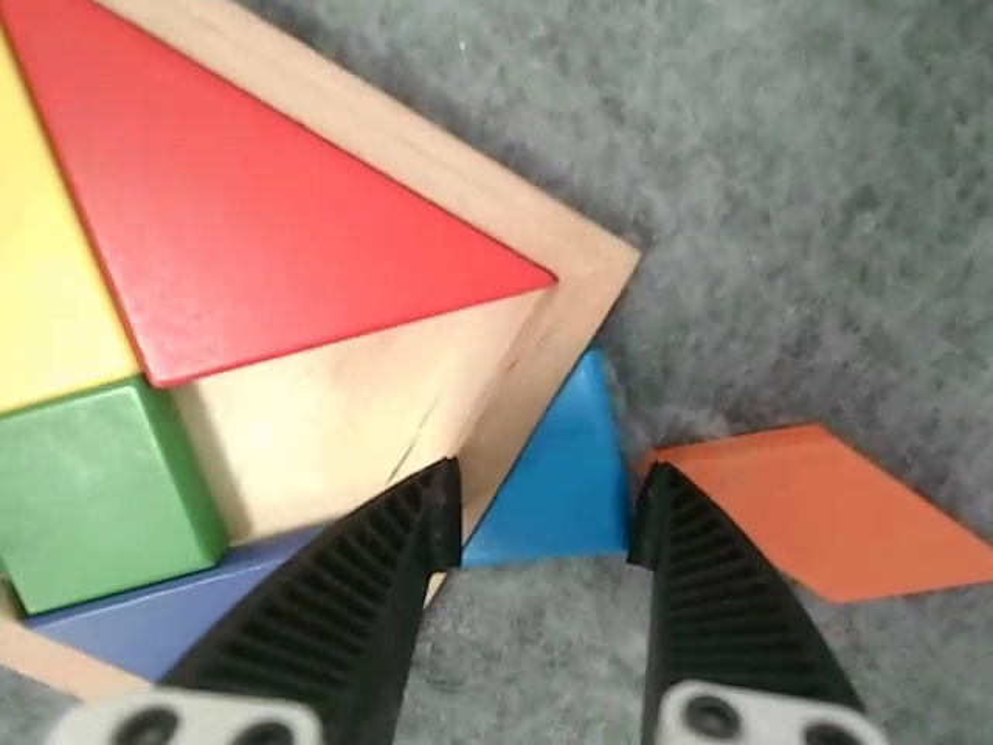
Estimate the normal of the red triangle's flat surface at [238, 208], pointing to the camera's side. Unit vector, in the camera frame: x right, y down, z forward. (0.02, 0.22, -0.98)
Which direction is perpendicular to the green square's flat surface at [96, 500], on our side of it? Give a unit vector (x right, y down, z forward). (0.02, 0.23, -0.97)
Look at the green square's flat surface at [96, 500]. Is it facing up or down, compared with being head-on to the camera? Down.
